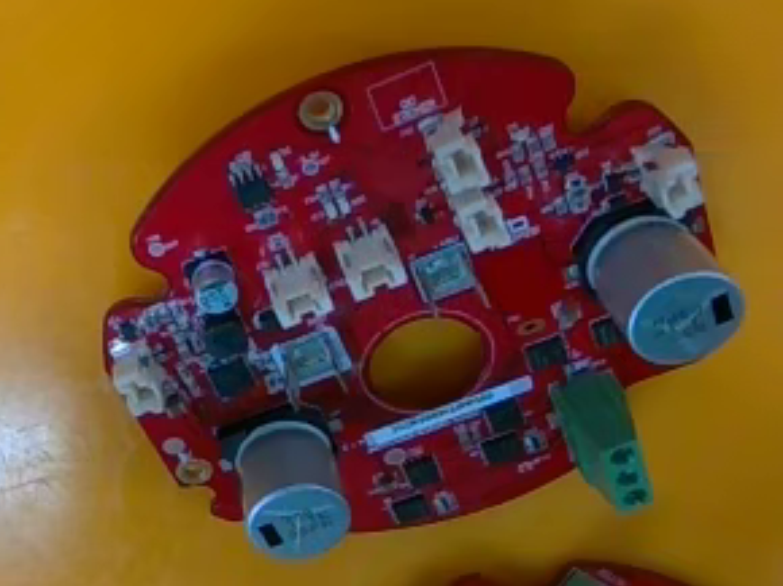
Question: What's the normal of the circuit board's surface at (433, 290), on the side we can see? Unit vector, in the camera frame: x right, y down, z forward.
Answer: [0.21, 0.57, -0.79]

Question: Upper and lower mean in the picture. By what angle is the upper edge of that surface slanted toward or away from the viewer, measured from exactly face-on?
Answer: Toward by 36 degrees.

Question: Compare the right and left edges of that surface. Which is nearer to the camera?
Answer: Left.

